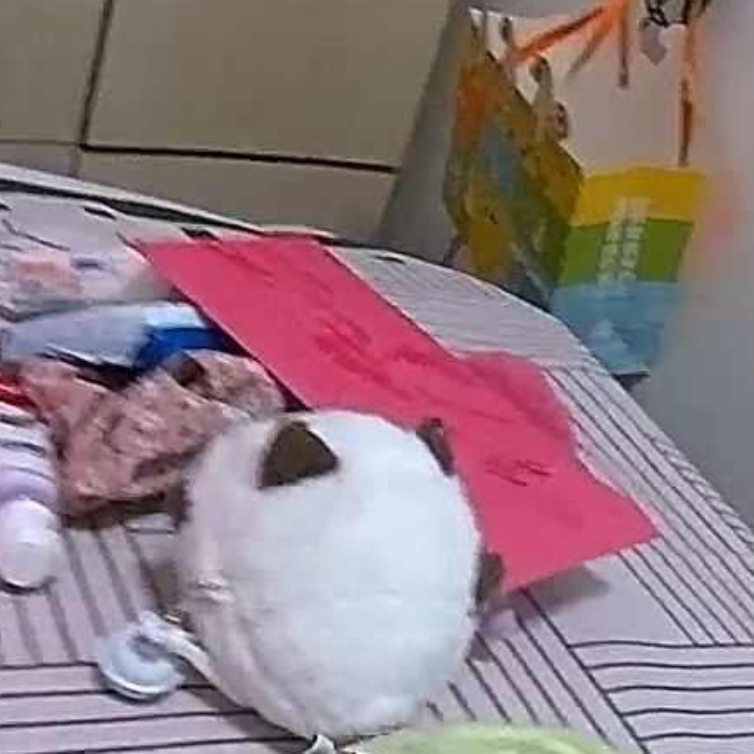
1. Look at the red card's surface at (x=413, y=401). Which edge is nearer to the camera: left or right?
left
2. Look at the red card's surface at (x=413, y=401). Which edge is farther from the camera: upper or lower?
upper
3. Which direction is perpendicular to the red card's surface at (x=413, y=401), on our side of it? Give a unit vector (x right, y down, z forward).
[0.40, -0.81, -0.43]
